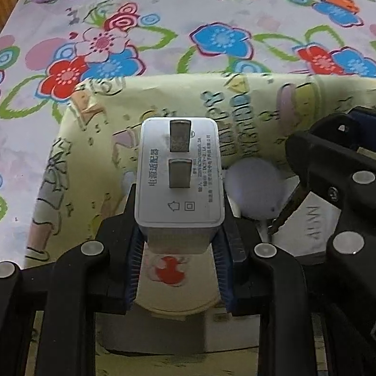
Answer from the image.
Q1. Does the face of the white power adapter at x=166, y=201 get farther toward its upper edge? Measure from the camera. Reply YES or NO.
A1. YES

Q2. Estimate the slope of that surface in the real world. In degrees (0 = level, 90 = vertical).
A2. 5 degrees

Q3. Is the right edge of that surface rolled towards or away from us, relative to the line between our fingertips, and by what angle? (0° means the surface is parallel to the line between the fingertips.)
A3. 0 degrees

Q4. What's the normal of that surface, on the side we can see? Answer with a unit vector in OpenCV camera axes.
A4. x=0.05, y=-0.39, z=-0.92

